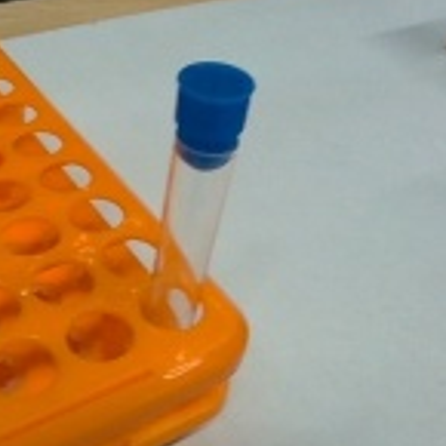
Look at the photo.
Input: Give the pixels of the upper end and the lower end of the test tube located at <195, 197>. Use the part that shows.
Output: <223, 63> and <167, 327>
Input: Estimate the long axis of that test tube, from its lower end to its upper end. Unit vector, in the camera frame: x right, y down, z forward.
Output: (0.18, -0.70, -0.69)
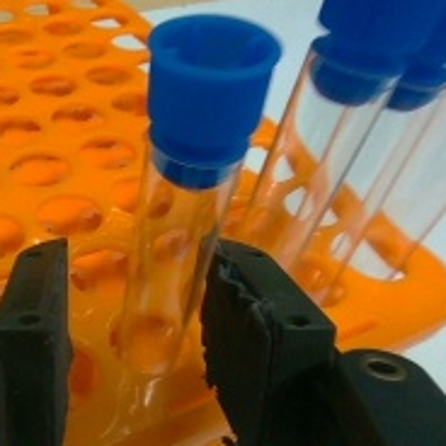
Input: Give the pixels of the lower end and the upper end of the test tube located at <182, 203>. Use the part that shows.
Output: <145, 374> and <223, 16>
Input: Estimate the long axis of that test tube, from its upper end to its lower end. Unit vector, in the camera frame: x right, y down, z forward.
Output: (-0.20, 0.67, 0.71)
